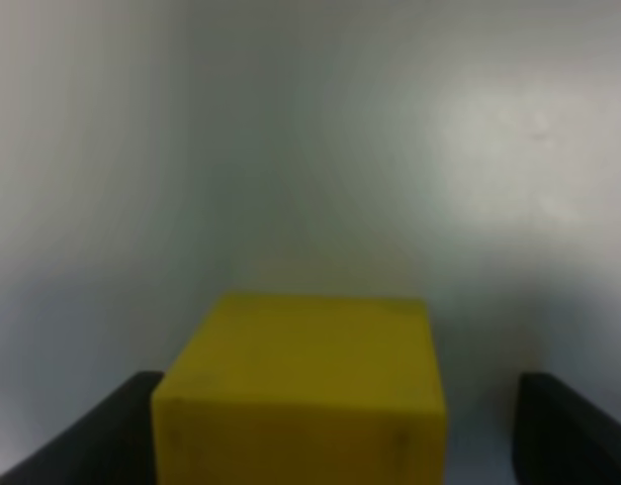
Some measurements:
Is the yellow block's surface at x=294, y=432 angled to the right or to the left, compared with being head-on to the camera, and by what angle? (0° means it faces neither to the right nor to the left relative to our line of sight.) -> 9° left
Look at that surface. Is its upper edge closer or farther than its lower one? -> closer
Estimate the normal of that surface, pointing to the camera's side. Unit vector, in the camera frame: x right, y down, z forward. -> x=-0.11, y=0.18, z=-0.98
